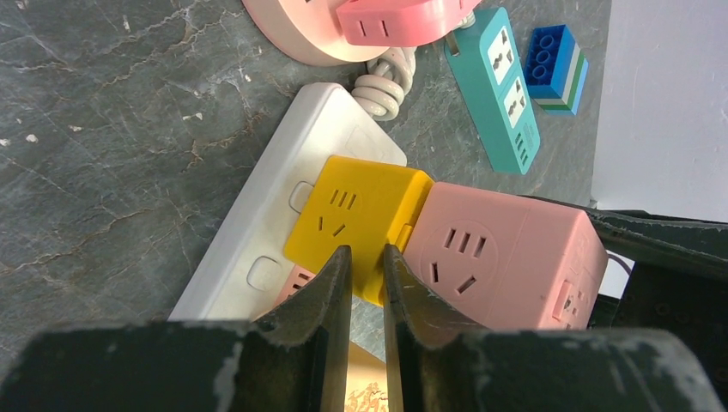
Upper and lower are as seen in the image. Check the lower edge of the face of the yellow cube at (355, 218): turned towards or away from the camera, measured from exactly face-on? Towards the camera.
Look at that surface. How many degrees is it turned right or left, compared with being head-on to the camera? 38 degrees left.
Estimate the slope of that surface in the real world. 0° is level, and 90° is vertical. 87 degrees.
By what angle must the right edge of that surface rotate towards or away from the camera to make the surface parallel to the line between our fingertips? Turn it 34 degrees away from the camera.
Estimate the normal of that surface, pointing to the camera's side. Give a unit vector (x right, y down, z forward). x=-0.57, y=-0.36, z=-0.74
